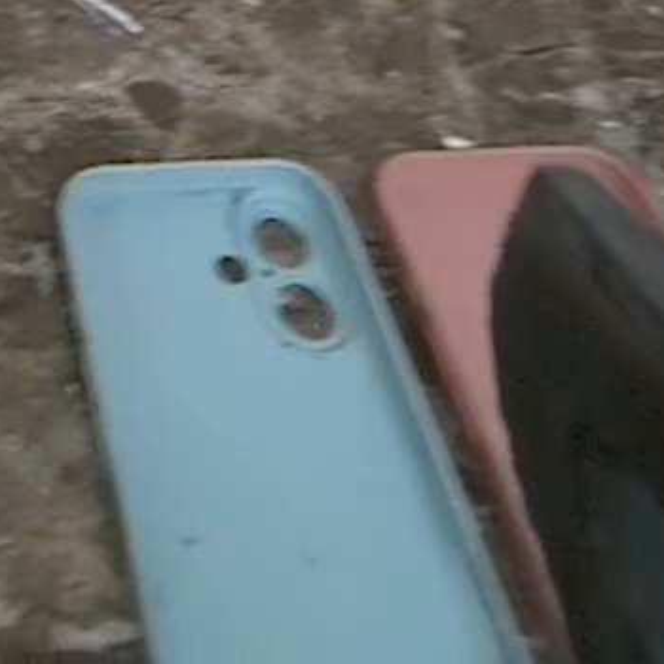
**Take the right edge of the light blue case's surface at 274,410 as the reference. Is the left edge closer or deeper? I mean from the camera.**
Closer.

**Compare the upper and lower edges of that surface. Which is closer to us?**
The lower edge.

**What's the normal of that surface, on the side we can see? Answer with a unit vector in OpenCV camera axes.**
[0.26, -0.57, -0.78]

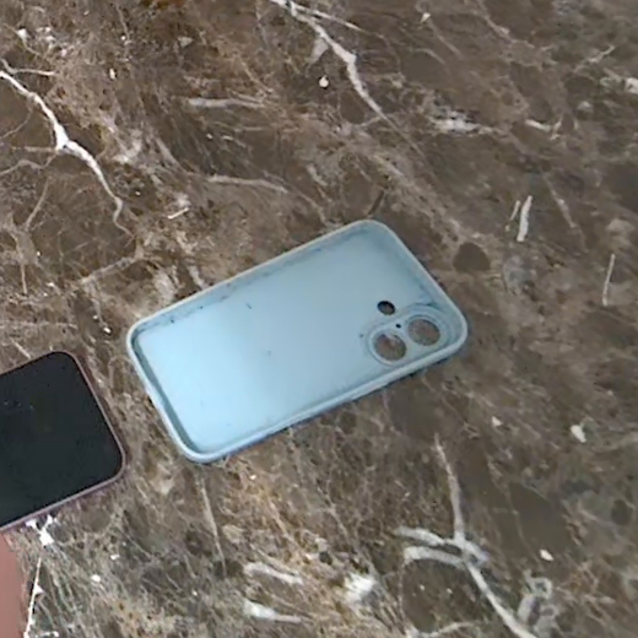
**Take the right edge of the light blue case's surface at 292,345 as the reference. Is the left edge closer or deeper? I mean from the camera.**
Closer.

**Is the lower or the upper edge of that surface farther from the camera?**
The upper edge.

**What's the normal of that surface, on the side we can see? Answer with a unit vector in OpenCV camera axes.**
[0.17, -0.40, -0.90]

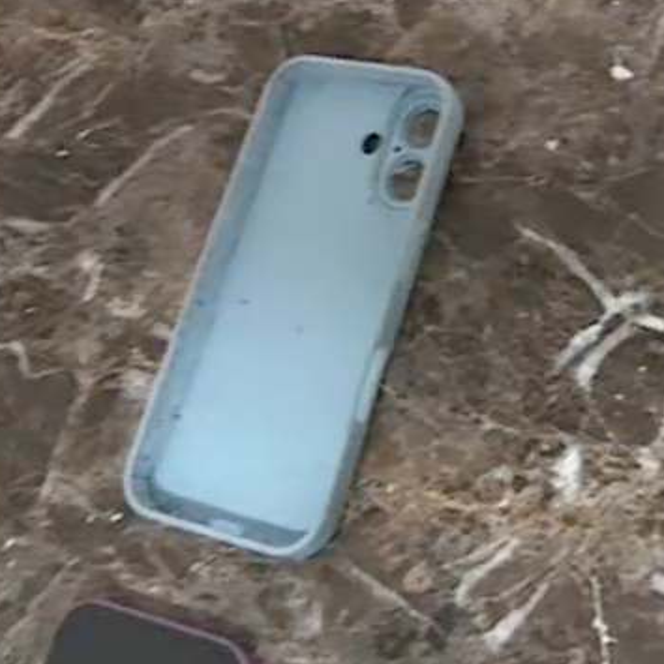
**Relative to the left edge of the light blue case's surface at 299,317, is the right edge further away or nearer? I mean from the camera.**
Nearer.

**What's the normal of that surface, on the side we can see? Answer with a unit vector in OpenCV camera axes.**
[-0.53, -0.28, -0.80]

